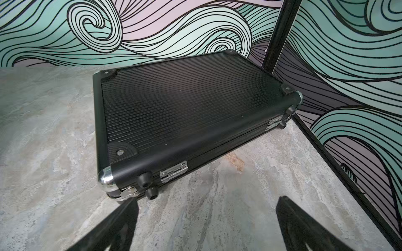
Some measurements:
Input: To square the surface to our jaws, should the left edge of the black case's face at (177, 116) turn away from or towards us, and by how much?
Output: turn it 6° away from us
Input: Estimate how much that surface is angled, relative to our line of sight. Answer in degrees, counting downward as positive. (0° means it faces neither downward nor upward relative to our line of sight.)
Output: -46
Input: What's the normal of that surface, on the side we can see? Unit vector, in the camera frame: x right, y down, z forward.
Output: [0.08, -0.68, -0.73]
